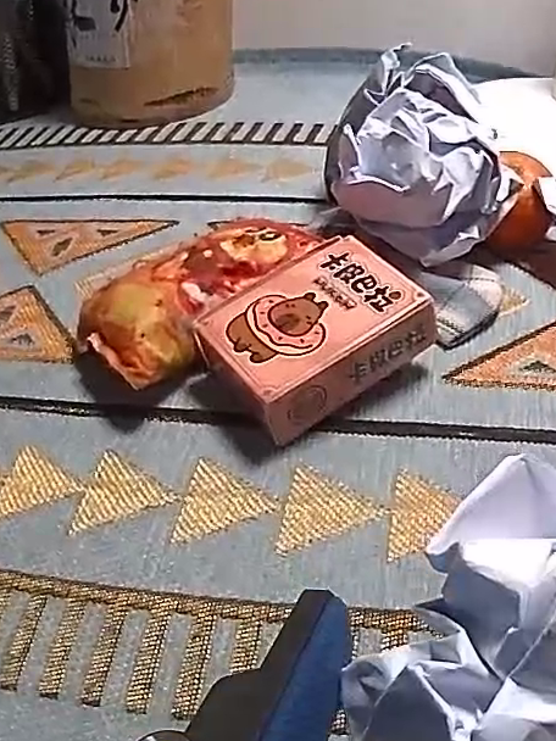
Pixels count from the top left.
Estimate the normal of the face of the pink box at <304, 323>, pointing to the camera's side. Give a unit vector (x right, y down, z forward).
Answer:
x=-0.22, y=-0.66, z=-0.71
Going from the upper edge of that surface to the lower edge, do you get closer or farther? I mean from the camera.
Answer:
closer
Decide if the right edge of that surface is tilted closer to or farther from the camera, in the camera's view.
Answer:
closer
